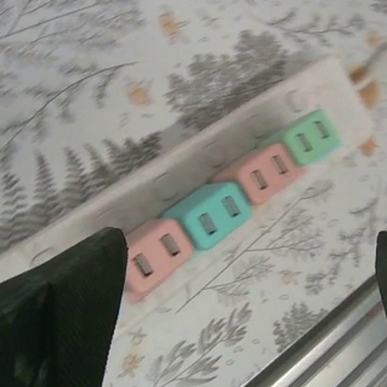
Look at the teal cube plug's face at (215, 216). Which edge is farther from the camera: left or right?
right
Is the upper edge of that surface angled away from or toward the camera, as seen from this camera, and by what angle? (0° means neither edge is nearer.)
1° away
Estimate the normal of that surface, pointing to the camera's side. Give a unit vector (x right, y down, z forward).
x=0.40, y=-0.06, z=-0.91
